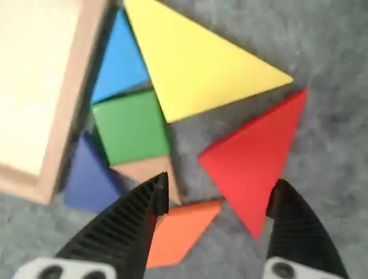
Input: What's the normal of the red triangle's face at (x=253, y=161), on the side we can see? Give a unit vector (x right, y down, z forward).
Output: x=0.02, y=0.38, z=-0.92
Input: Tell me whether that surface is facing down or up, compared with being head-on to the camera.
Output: down
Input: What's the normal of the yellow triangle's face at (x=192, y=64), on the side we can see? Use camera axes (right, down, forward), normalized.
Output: x=0.02, y=0.35, z=-0.94
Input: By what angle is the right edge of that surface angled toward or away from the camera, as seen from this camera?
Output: 3 deg away from the camera
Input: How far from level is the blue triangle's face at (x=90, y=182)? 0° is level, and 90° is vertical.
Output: 1 deg
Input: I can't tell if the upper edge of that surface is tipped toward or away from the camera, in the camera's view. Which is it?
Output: toward the camera
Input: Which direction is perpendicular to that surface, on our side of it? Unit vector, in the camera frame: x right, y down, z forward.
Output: x=0.00, y=0.37, z=-0.93
